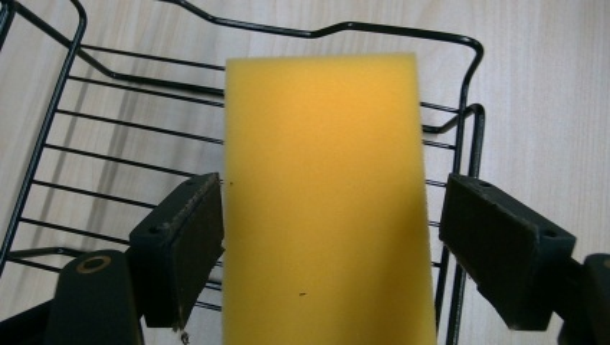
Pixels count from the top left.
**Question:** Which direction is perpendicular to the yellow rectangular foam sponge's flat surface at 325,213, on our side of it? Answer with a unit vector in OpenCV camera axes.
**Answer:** x=-0.03, y=-0.13, z=-0.99

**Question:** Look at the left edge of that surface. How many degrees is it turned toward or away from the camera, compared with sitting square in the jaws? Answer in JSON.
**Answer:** {"direction": "away", "degrees": 2}

